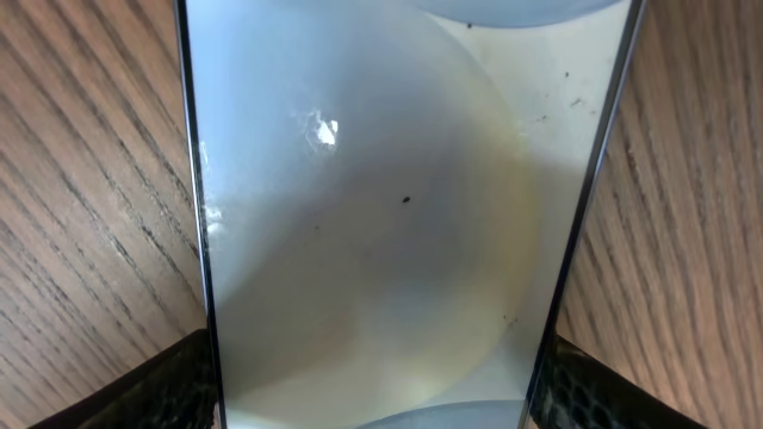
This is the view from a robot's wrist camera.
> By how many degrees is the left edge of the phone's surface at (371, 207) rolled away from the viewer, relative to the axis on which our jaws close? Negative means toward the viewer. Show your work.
Normal (right, down, forward): (-0.02, 0.27, -0.96)
Line between the fingertips: (1.00, 0.01, 0.00)
Result: 1
